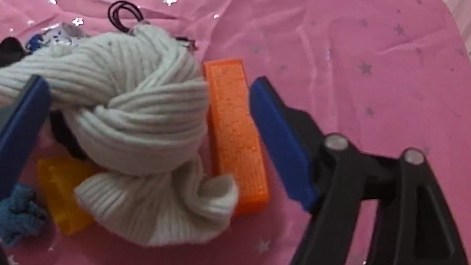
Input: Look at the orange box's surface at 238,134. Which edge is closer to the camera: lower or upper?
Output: Lower.
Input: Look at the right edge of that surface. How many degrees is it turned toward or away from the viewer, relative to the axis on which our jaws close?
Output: Toward by 6 deg.
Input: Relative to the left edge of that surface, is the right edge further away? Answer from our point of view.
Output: Yes.
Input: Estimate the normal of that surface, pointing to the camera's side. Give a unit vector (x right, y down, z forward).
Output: (0.12, -0.47, -0.88)
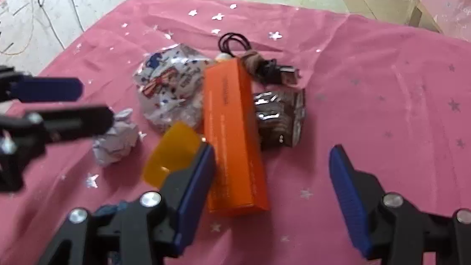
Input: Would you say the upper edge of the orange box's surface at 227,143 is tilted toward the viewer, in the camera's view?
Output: No.
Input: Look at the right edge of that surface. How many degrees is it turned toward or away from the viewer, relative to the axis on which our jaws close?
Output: Toward by 11 deg.
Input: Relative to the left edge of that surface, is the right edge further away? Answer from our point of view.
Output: No.
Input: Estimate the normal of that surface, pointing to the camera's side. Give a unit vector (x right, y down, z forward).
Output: (-0.31, -0.41, -0.86)
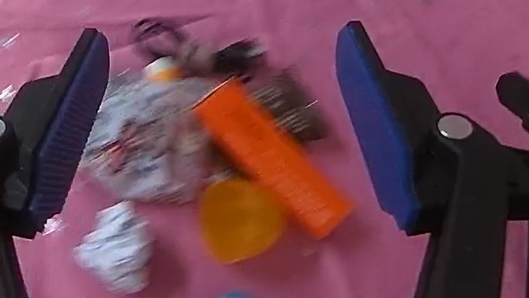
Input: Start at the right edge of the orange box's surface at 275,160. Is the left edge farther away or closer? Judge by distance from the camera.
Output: Closer.
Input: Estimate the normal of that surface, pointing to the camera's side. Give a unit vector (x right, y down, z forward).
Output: (0.13, -0.08, -0.99)
